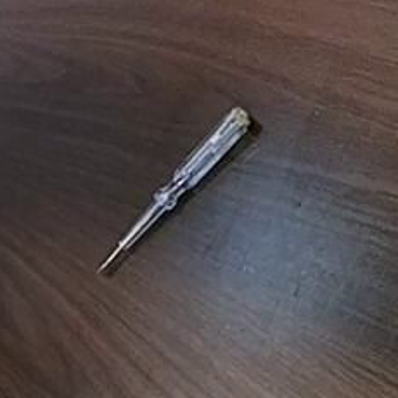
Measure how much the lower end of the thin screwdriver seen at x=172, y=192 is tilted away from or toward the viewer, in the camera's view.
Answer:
away by 10°
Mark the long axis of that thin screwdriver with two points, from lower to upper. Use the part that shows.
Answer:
x=98, y=271 and x=245, y=112
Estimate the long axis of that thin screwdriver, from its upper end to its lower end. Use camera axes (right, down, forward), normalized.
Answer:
(-0.68, 0.72, 0.14)
